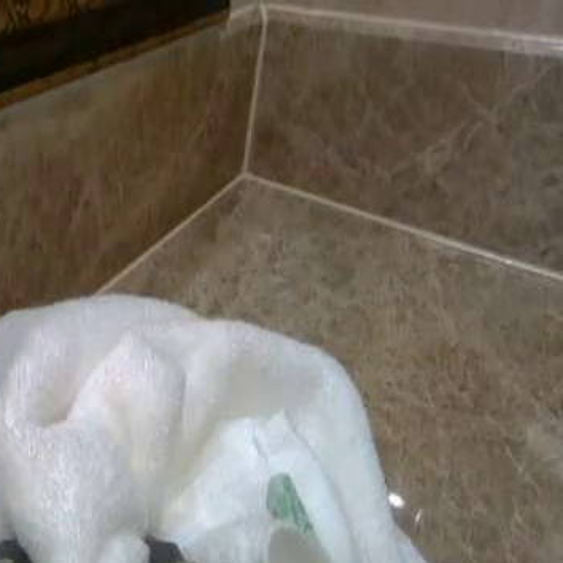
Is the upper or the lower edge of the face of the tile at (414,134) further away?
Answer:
lower
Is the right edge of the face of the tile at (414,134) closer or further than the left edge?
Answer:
closer
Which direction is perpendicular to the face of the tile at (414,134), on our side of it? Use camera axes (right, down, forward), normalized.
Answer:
(-0.33, 0.31, -0.89)
